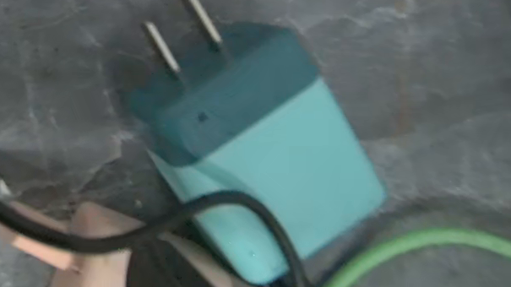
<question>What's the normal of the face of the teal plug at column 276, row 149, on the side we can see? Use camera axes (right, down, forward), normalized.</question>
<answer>(0.48, 0.22, -0.85)</answer>
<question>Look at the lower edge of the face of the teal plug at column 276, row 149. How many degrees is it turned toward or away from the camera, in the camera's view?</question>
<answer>15 deg away</answer>
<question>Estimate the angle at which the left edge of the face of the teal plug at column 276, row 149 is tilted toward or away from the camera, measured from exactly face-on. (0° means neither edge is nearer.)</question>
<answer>31 deg toward</answer>
